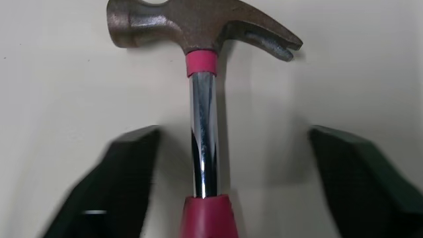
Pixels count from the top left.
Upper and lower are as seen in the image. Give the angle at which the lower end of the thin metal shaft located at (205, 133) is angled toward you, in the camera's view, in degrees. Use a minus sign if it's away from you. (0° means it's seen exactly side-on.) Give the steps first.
Ends: lower (206, 197); upper (203, 72)
Axis, upper to lower (right, down, forward): x=0.03, y=0.99, z=-0.14
Result: 5
